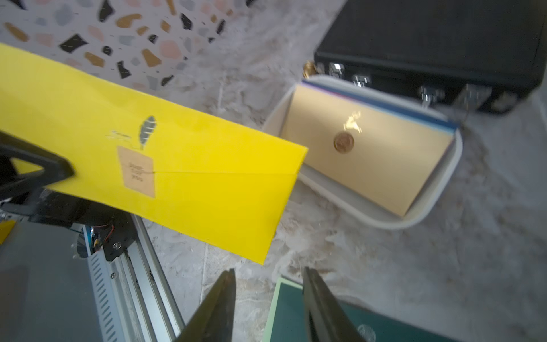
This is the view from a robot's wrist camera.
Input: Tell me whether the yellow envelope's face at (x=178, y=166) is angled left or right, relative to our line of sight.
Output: left
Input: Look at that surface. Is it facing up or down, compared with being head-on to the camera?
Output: down
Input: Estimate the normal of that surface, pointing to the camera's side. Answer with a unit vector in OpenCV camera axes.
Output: x=-0.14, y=0.40, z=-0.91
